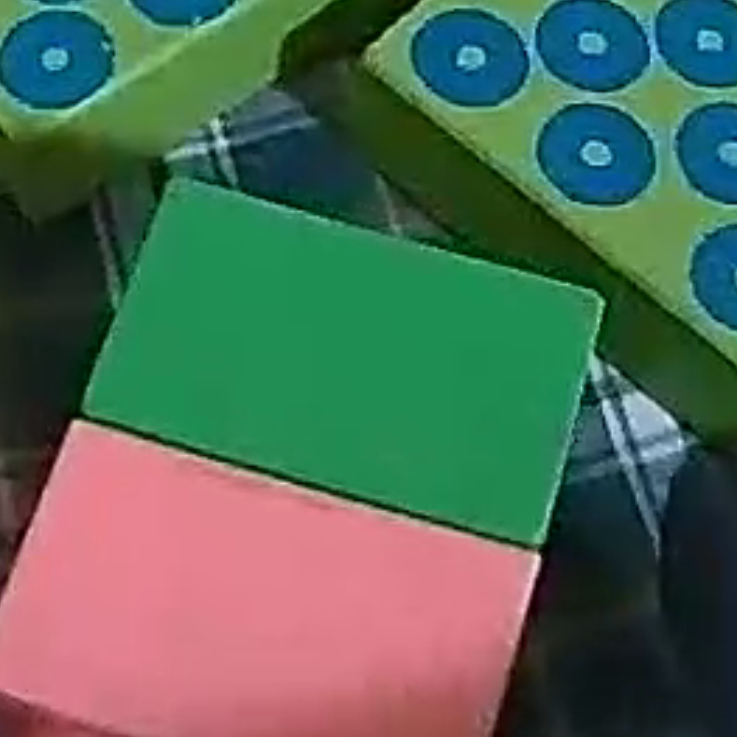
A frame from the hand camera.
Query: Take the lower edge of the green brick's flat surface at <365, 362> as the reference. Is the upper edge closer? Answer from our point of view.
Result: no
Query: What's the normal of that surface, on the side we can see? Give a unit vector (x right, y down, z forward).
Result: x=0.08, y=-0.40, z=-0.91
